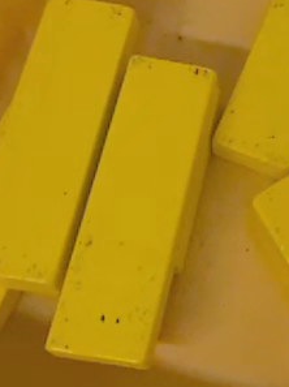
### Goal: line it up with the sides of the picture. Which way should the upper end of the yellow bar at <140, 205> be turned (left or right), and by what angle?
turn it 16° left

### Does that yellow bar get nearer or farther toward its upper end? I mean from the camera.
farther

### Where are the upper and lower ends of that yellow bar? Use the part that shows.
<181, 62> and <95, 361>

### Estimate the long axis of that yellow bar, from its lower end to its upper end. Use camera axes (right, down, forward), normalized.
[0.25, -0.94, 0.23]

